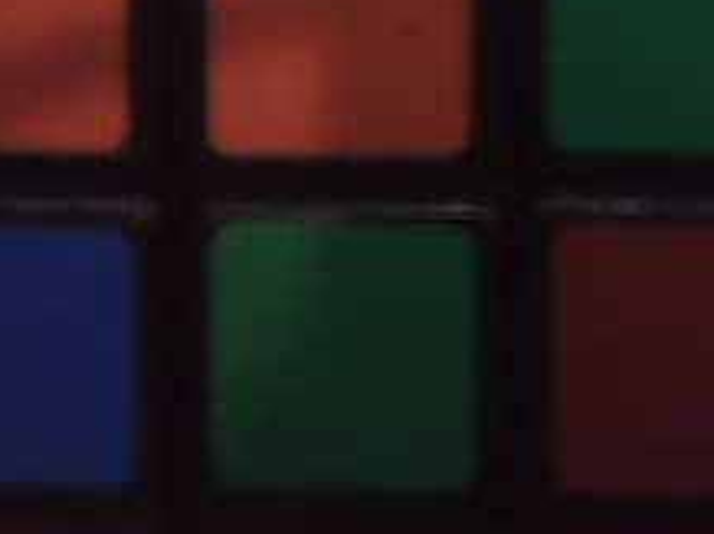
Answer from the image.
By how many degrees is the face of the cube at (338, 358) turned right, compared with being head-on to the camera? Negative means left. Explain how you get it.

Normal (right, down, forward): (-0.16, 0.30, -0.94)
Result: -11

